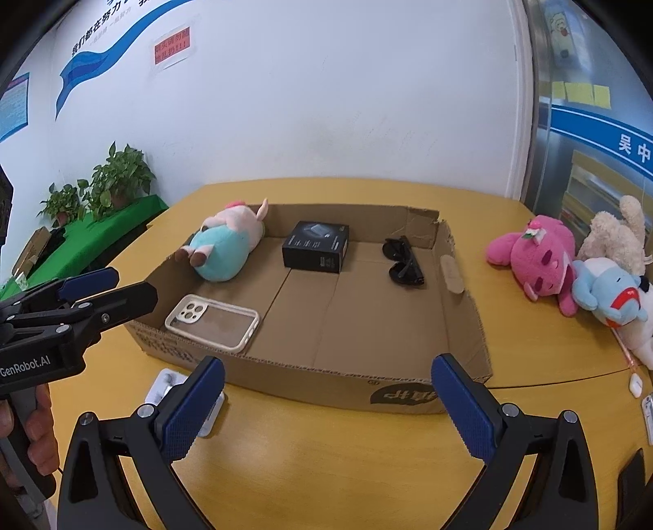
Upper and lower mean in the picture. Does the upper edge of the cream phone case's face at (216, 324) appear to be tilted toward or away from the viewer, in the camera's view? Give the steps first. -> Normal (right, down, forward): (-0.04, -0.81, -0.59)
Result: Away
